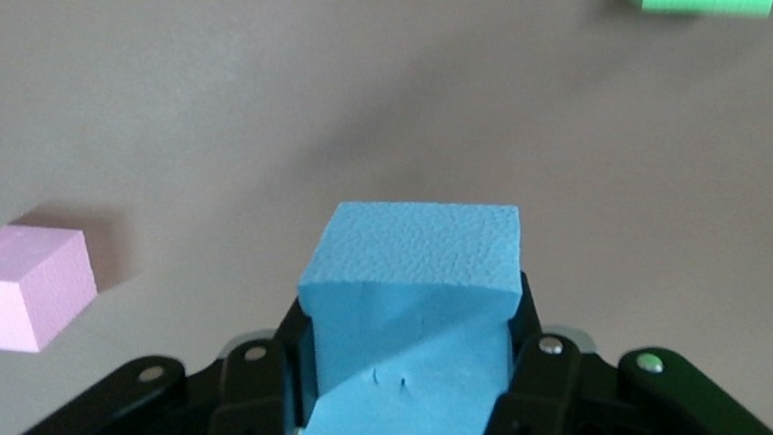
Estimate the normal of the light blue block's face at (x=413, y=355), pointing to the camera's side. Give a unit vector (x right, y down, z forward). [-0.13, 0.29, -0.95]
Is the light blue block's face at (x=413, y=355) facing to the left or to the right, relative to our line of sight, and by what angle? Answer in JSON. {"direction": "left", "degrees": 5}
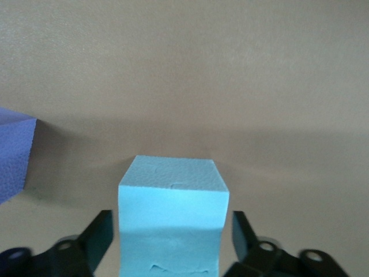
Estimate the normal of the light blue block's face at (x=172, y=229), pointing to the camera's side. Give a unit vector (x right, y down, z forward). [0.04, 0.20, -0.98]
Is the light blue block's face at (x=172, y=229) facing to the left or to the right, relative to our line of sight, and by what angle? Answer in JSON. {"direction": "none", "degrees": 0}
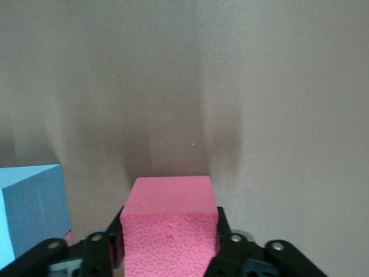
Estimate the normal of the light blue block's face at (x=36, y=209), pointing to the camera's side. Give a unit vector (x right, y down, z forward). [1.00, -0.09, -0.04]
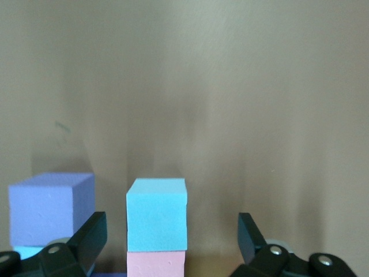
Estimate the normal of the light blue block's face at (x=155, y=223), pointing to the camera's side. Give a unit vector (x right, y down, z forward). [0.10, 0.09, -0.99]
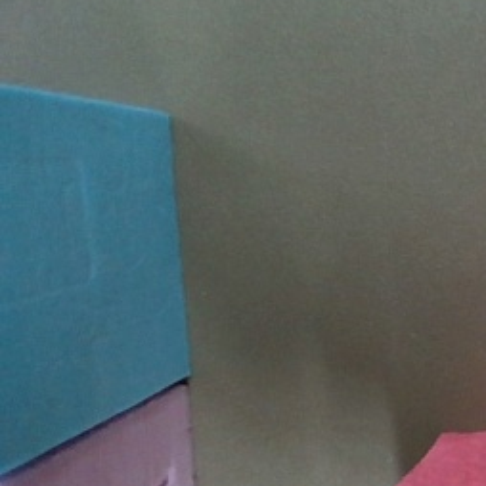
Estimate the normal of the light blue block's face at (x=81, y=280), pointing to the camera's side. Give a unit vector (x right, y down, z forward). [0.92, -0.04, -0.39]
